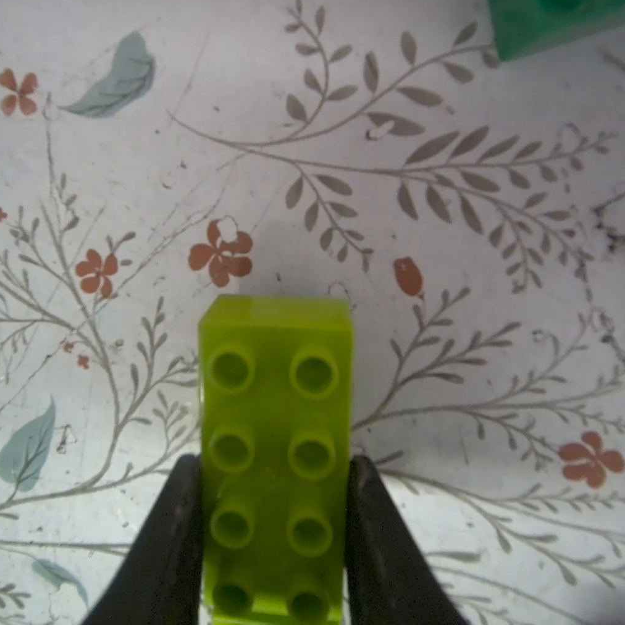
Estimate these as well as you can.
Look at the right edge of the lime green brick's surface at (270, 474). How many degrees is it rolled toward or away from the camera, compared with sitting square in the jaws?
4° toward
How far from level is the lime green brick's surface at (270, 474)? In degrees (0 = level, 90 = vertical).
4°
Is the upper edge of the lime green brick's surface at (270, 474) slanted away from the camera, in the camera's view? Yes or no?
no
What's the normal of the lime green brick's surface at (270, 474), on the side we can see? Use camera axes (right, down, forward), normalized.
[0.02, 0.25, -0.97]
